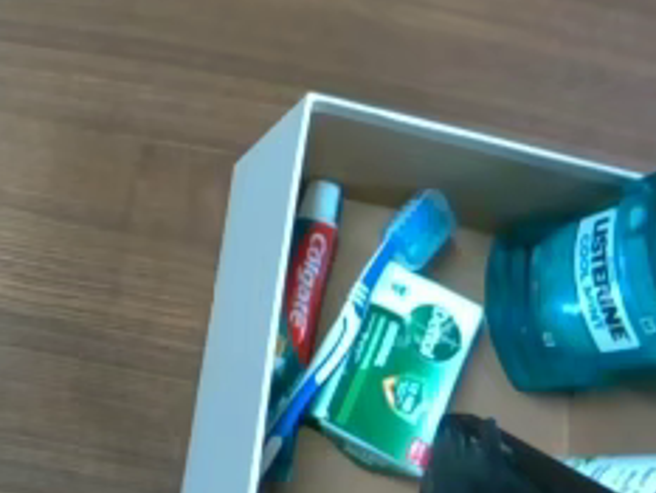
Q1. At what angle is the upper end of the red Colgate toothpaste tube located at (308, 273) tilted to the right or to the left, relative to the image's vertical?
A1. Right by 10 degrees.

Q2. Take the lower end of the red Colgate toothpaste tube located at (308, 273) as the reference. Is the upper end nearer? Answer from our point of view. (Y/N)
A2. N

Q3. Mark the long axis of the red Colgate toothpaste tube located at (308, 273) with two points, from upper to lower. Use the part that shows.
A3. (325, 180) and (291, 367)

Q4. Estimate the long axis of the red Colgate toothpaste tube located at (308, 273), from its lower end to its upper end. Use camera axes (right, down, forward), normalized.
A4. (0.17, -0.94, 0.29)

